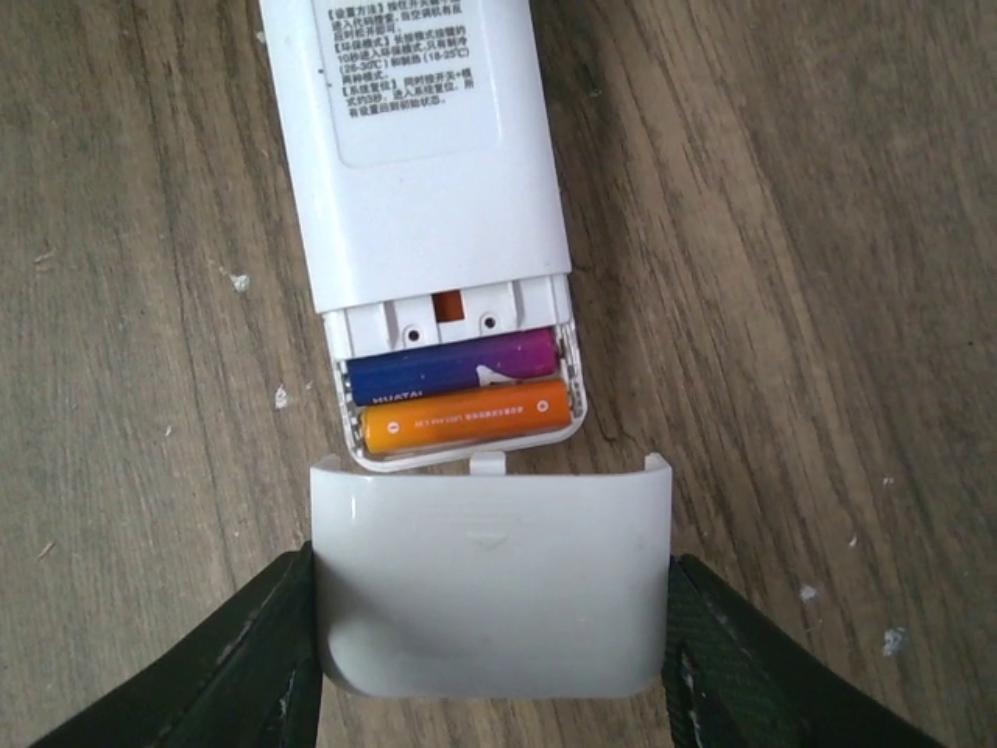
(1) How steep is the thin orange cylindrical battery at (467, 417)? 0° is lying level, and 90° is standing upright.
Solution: 1°
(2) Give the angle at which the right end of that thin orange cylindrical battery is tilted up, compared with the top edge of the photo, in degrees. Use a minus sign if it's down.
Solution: 9
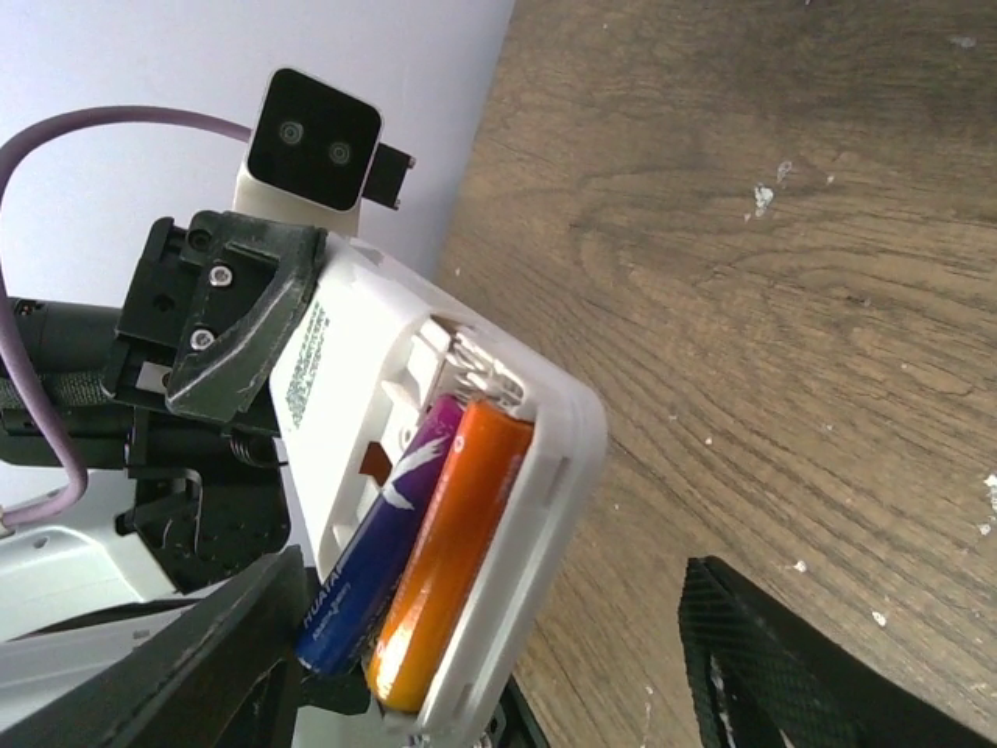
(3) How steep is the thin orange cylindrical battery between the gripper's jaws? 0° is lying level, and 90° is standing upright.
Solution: 6°
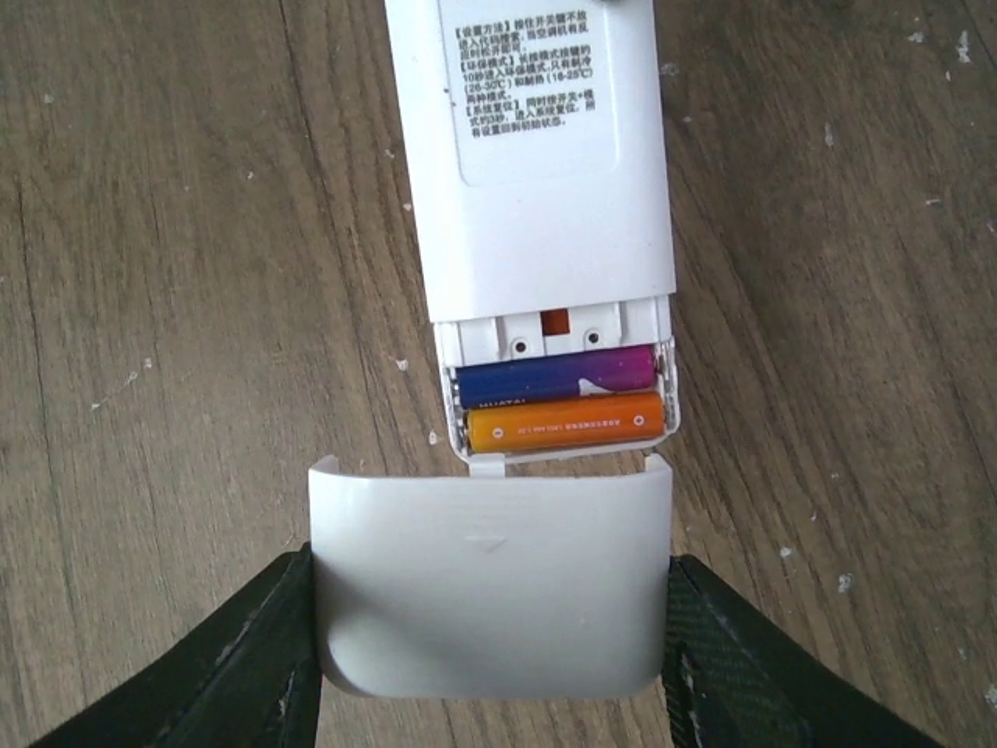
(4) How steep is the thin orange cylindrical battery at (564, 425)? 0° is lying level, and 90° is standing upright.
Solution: 3°
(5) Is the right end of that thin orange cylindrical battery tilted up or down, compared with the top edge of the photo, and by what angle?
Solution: up by 6°
